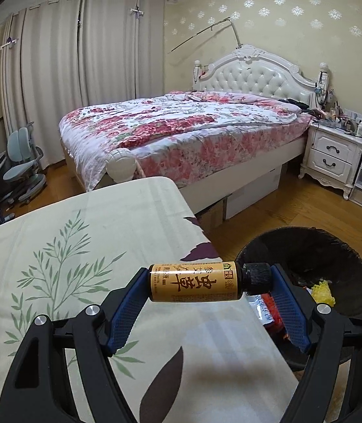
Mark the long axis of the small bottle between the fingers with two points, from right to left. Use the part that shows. (271, 277) and (147, 284)
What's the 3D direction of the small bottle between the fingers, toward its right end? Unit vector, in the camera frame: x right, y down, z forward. [0.99, -0.05, -0.11]
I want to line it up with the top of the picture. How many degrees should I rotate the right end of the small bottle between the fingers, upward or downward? Turn it downward by 3 degrees
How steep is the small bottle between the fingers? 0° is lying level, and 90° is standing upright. 2 degrees
